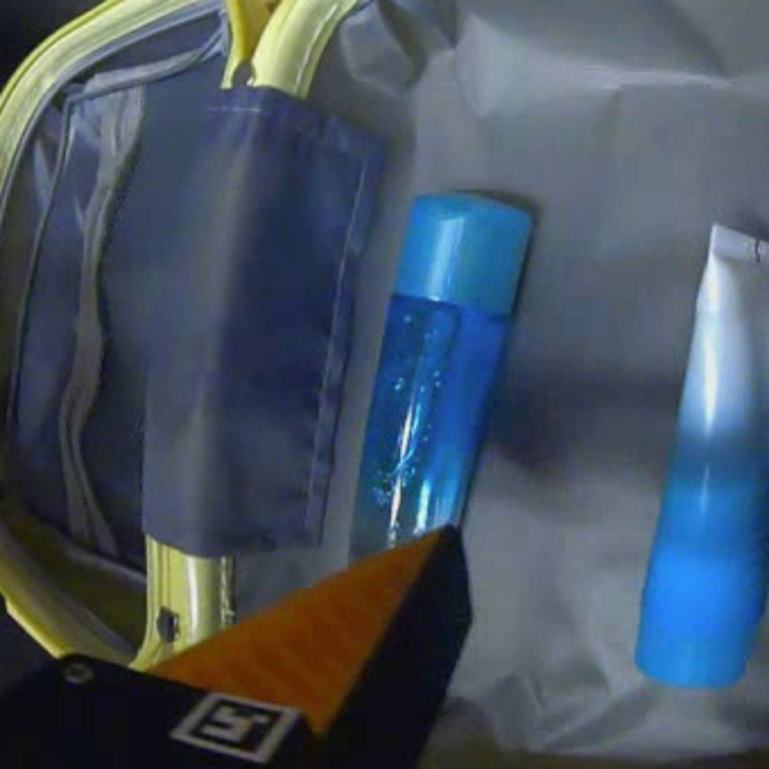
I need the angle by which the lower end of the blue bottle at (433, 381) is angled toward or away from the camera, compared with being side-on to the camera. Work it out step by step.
Ends: lower (395, 566); upper (479, 196)
Axis, upper to lower (right, down, forward): x=-0.20, y=0.97, z=0.11
Result: 6 deg away

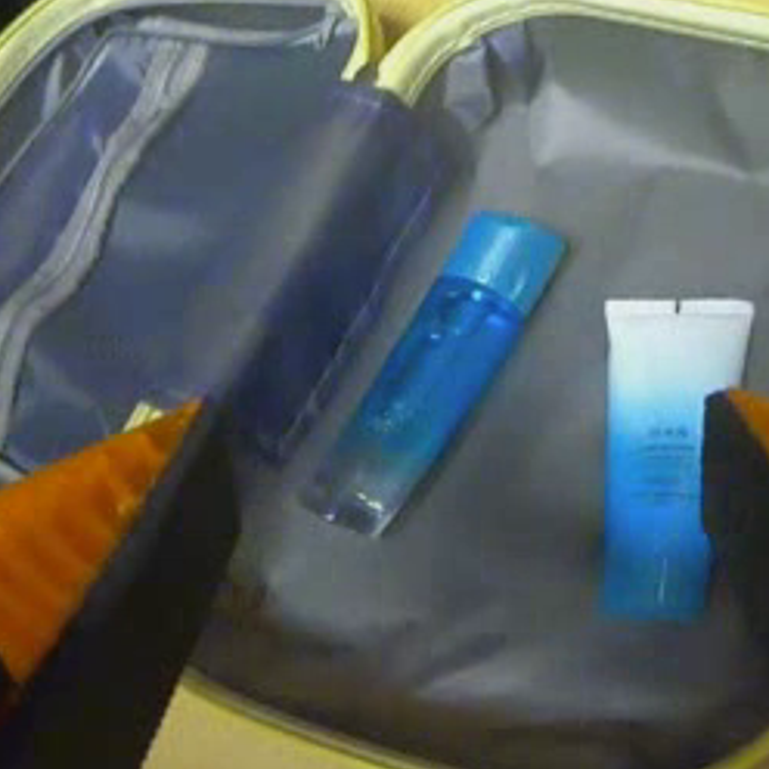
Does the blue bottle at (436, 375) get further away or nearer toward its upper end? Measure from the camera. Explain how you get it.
Ends: upper (527, 221); lower (340, 527)
Axis, lower to upper (right, down, forward): x=0.47, y=-0.87, z=0.11
Result: Further away

